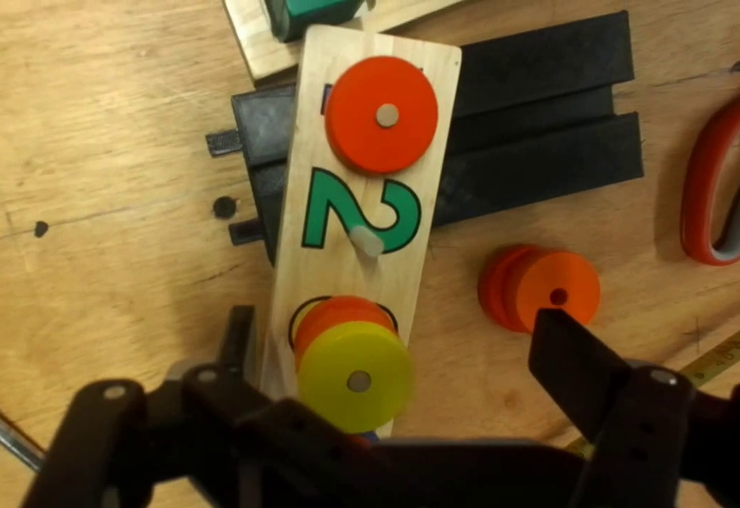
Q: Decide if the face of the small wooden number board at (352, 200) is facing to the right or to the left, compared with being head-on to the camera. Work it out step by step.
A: Normal (right, down, forward): [0.25, 0.22, -0.94]
Result: right
